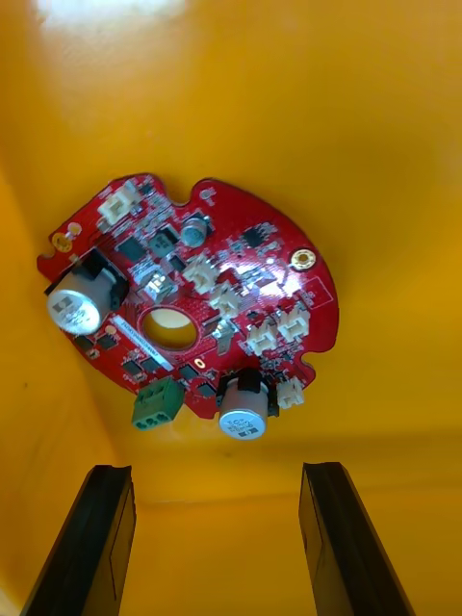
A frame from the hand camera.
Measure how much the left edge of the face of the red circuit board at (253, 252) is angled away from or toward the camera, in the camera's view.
away by 4 degrees

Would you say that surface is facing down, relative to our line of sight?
yes

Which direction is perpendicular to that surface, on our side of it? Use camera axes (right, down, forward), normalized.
(-0.11, 0.60, -0.79)

